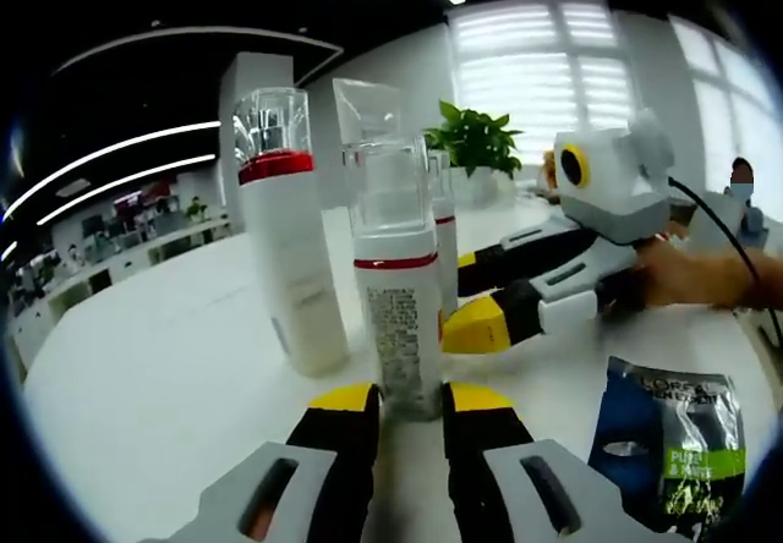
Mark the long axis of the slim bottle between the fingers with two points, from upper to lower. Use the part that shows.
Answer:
x=384, y=137 and x=413, y=421
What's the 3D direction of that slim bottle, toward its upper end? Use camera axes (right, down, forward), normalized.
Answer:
[-0.10, -0.94, -0.33]
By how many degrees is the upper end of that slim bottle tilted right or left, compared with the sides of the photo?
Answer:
6 degrees left.
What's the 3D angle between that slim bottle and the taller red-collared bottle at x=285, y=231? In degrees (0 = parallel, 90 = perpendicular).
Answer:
4 degrees.
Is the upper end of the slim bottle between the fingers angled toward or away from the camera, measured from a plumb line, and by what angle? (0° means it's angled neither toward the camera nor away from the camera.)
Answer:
1 degree away from the camera.
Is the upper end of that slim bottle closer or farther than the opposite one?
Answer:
Closer.
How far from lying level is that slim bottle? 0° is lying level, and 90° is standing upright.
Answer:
89 degrees.
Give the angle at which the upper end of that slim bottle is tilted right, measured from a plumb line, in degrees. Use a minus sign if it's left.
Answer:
0
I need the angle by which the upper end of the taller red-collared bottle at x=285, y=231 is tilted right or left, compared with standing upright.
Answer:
2 degrees left.
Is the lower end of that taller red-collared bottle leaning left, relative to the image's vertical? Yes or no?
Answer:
No.
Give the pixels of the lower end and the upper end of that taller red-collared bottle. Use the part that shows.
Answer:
x=328, y=372 and x=267, y=88
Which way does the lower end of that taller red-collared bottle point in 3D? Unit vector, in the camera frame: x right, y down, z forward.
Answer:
[0.16, 0.94, 0.31]
